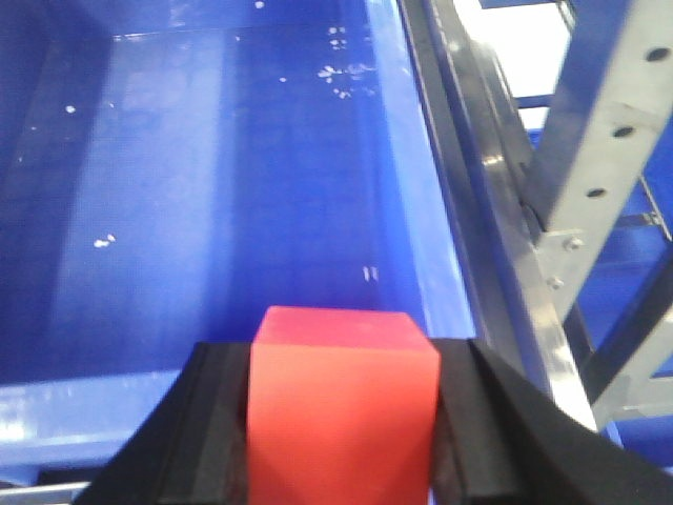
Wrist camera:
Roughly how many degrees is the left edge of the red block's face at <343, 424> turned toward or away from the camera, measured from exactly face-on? Toward the camera by 5°.
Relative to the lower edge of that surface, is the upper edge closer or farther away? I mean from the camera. Closer.
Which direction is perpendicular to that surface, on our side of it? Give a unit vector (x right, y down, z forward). x=0.07, y=0.19, z=-0.98
